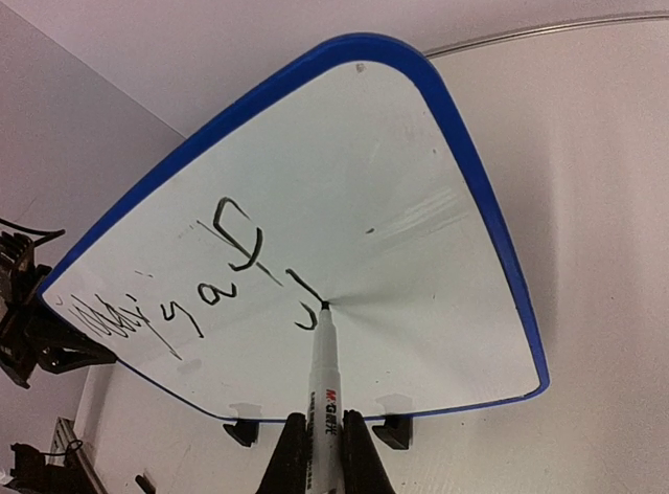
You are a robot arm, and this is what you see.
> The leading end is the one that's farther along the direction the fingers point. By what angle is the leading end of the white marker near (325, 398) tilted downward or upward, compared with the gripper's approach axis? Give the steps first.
Ends: upper (326, 302); lower (324, 493)
Axis, lower to upper (right, down, forward): [-0.02, -0.38, 0.93]
Fingers: [-0.02, -0.45, 0.89]
Result: 4 deg down
